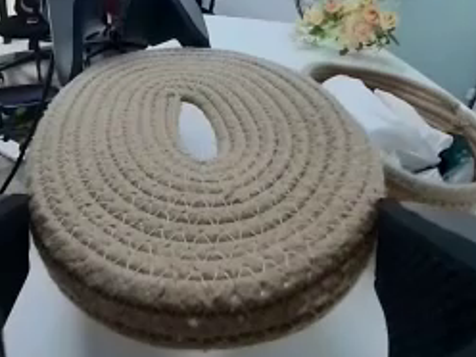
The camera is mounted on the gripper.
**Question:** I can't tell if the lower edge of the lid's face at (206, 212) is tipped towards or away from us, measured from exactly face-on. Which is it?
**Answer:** towards

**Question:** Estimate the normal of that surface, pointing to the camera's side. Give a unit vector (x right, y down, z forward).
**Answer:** x=0.09, y=-0.58, z=-0.81

